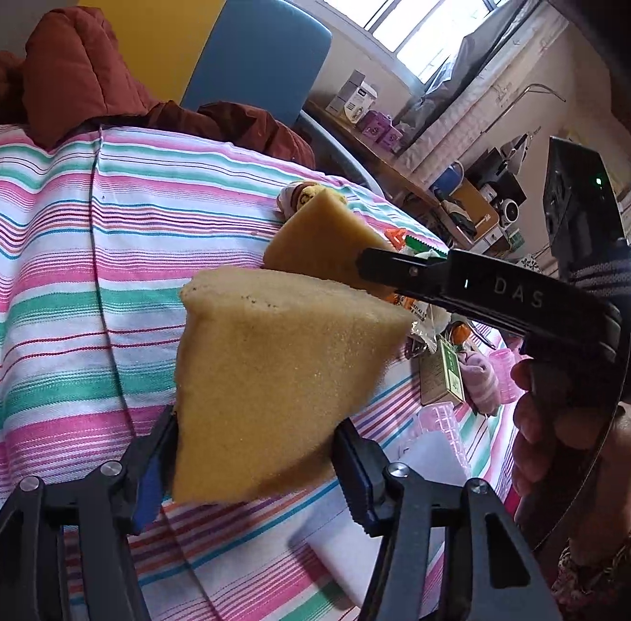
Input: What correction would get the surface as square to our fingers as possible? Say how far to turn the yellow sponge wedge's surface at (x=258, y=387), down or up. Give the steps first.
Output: Normal (right, down, forward): (0.41, 0.20, -0.89)
Fingers: (-0.21, -0.19, 0.96)
Result: Turn it 1 degree up
